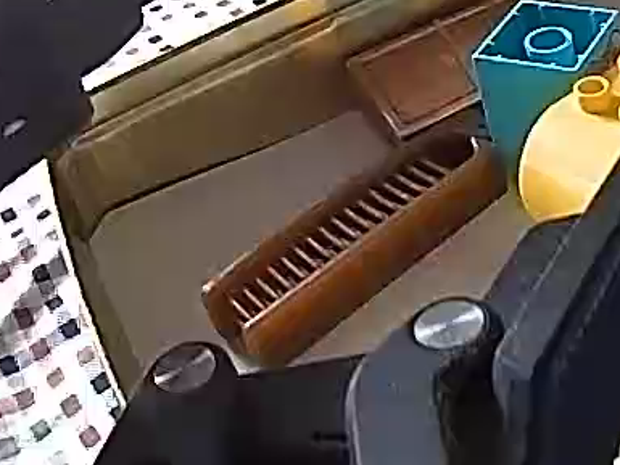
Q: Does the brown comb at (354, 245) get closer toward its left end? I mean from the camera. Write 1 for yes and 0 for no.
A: 1
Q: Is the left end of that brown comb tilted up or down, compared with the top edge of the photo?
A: down
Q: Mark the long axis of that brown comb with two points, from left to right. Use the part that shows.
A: (222, 338) and (488, 151)
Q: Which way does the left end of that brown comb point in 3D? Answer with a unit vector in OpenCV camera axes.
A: [-0.80, 0.52, -0.31]
